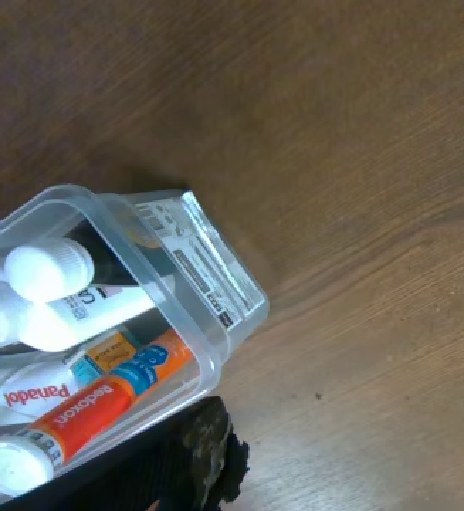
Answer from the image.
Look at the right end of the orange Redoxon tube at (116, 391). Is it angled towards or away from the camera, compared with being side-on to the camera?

Away

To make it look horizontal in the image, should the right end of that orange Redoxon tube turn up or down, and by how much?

Turn it down by 36°

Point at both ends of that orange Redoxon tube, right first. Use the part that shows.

(183, 342) and (33, 451)

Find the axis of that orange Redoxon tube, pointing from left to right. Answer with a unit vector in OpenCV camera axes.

[0.50, -0.29, 0.82]

